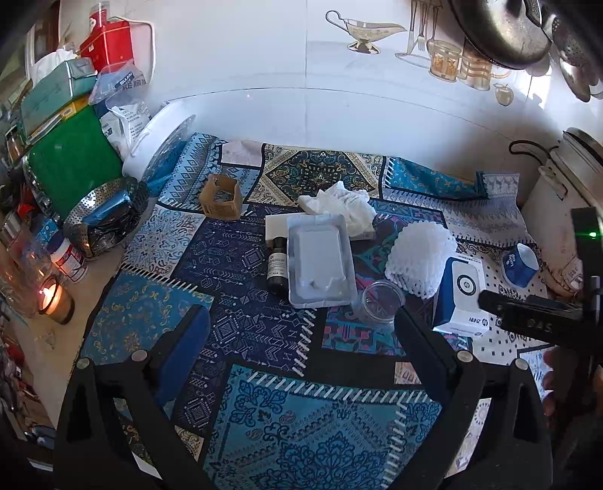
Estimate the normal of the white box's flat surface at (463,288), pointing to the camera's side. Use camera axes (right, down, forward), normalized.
(0.03, -0.60, -0.80)
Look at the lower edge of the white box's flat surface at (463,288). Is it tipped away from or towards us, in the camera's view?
Towards.
